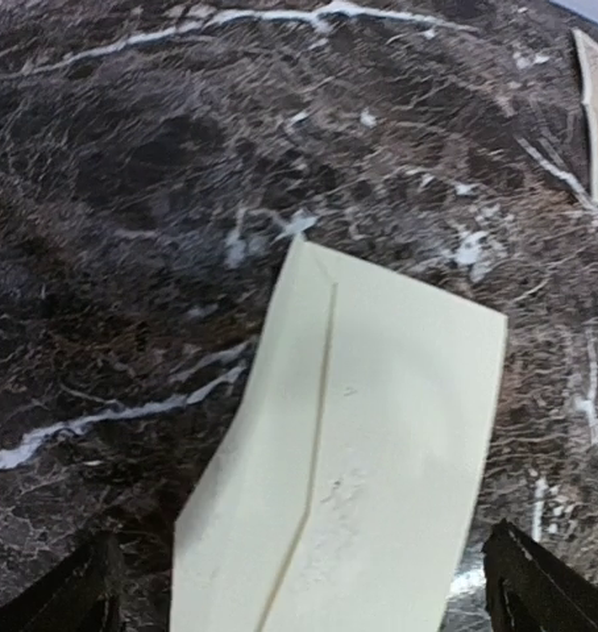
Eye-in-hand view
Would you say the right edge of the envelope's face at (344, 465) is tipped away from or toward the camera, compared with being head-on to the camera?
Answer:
away
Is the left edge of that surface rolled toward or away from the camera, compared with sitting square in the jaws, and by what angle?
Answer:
toward by 16°
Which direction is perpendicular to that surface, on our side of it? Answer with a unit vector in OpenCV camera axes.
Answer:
x=0.27, y=-0.16, z=-0.95
